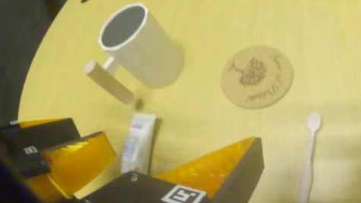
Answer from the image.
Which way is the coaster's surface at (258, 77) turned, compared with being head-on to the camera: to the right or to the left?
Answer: To the left.
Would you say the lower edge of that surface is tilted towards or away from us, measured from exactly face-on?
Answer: Towards us.
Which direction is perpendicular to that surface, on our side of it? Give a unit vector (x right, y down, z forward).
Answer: x=-0.49, y=-0.39, z=-0.78
